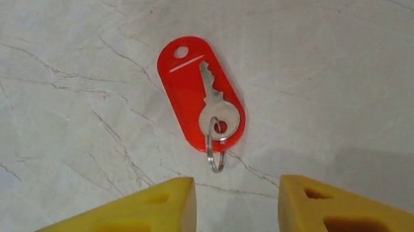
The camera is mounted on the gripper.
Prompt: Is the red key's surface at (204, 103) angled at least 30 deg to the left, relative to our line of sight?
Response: no

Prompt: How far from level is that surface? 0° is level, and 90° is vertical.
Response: 0 deg

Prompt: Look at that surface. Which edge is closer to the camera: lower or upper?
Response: lower

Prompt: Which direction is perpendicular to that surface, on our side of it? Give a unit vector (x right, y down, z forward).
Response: (-0.22, -0.36, -0.91)

